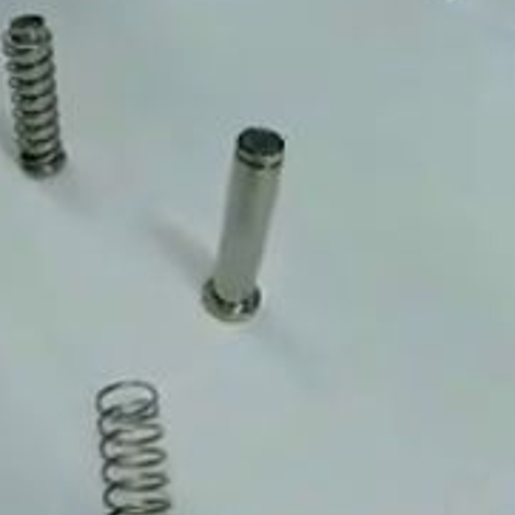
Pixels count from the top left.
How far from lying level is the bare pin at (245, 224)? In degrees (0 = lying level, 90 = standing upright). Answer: 89°
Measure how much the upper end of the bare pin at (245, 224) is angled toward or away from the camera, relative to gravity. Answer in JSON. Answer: {"direction": "toward", "degrees": 1}
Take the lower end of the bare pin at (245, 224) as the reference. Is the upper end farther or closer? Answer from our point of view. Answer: Closer
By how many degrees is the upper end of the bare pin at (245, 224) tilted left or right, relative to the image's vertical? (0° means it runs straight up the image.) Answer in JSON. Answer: {"direction": "right", "degrees": 11}
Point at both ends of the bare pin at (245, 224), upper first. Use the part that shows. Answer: (263, 128) and (225, 320)
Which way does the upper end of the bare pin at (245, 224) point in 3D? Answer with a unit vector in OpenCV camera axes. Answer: [0.16, -0.66, -0.74]
